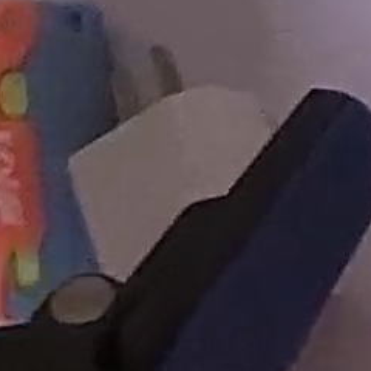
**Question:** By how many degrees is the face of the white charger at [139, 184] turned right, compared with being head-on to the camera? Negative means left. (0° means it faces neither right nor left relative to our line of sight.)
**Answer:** -40

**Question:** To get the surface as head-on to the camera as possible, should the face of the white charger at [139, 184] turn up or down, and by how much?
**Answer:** 0°

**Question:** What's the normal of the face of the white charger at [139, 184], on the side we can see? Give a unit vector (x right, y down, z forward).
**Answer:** [-0.60, 0.01, -0.80]

